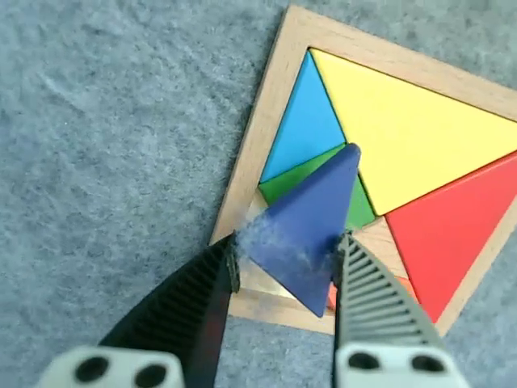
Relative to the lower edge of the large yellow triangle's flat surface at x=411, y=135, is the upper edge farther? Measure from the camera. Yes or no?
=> No
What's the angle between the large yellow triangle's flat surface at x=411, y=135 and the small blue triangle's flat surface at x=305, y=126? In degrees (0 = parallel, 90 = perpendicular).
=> 2 deg
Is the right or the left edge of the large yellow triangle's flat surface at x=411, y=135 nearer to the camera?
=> The left edge
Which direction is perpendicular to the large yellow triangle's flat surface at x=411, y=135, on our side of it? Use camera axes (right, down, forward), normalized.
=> x=0.10, y=0.34, z=-0.94
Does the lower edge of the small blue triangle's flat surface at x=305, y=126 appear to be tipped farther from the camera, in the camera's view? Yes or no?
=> Yes
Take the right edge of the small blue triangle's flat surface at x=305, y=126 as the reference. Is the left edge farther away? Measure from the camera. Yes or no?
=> No
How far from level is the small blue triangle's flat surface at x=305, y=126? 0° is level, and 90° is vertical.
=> 2 deg
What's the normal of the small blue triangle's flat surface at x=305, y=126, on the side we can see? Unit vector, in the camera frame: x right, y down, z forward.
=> x=0.07, y=0.34, z=-0.94
